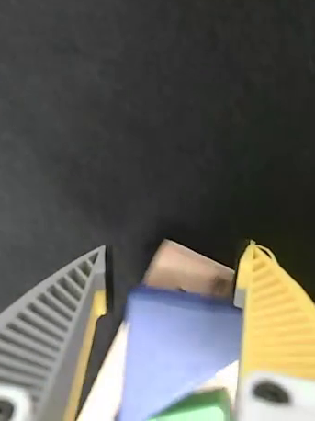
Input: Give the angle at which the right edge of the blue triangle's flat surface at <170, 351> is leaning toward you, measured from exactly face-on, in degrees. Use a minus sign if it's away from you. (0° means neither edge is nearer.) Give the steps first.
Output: Normal (right, down, forward): x=-0.13, y=0.23, z=-0.96
Result: 8
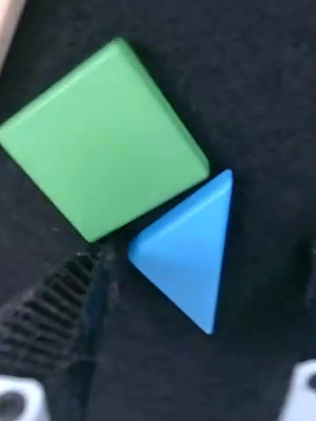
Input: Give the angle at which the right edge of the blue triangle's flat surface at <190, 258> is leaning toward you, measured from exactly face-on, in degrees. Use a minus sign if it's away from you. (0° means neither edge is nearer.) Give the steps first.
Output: Normal (right, down, forward): x=-0.06, y=0.50, z=-0.86
Result: 0
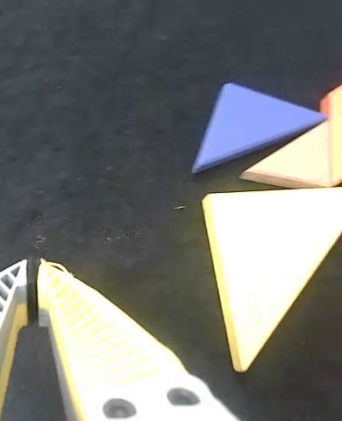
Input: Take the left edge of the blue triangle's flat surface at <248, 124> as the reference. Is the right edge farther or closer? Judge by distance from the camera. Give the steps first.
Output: Normal (right, down, forward): x=0.29, y=-0.28, z=-0.92
Result: farther
